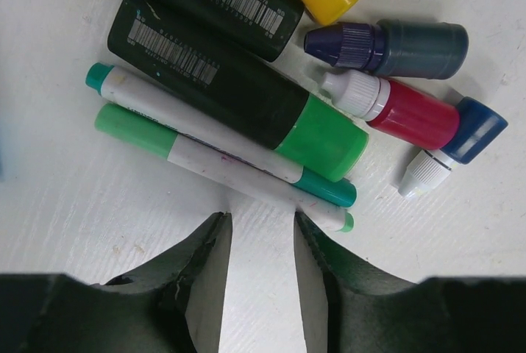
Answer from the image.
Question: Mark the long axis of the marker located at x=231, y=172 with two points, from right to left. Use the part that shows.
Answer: x=353, y=226 and x=98, y=114

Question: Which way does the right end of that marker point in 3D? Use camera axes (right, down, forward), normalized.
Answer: [0.88, 0.39, 0.28]

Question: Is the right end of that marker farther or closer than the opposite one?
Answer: Farther.

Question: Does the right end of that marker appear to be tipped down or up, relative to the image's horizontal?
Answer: Down.

